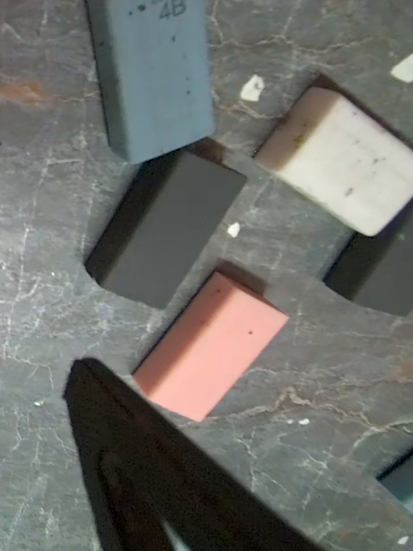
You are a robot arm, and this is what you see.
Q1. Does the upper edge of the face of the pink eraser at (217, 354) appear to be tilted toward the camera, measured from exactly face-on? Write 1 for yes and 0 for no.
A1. 1

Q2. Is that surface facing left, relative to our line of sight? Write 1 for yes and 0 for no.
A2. 0

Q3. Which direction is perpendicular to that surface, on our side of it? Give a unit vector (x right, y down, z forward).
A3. [0.60, 0.52, -0.61]

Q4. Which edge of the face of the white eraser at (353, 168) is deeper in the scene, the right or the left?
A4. right

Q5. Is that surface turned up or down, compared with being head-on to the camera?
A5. down

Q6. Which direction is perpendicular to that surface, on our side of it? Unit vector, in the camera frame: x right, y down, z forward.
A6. [0.60, 0.54, -0.59]

